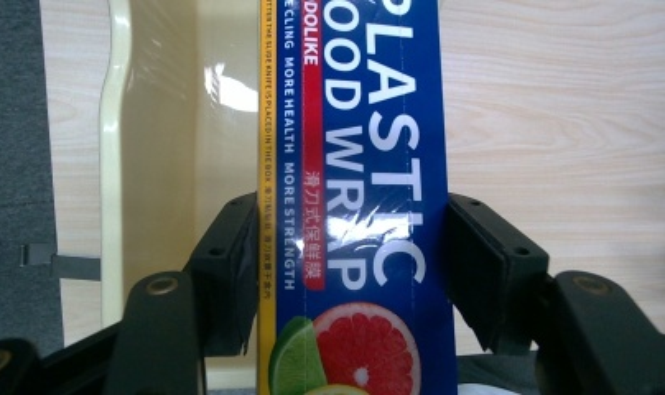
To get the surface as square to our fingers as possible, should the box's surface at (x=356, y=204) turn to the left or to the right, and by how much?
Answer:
turn it 8° left
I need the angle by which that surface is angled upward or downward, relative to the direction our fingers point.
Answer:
27° up
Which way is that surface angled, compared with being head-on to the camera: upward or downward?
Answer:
up
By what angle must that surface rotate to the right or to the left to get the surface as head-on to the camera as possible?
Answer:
turn it 13° left
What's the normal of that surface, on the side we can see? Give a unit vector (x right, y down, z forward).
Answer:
(0.17, -0.16, -0.97)
